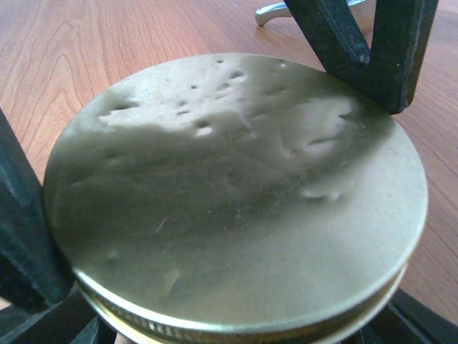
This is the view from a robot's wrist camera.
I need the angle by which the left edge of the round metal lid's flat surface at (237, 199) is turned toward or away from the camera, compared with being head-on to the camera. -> 1° away
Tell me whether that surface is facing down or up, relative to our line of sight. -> up
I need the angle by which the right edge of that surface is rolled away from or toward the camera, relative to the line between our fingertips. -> 1° toward
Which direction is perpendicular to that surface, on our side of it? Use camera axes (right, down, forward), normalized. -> [-0.03, -0.65, -0.76]
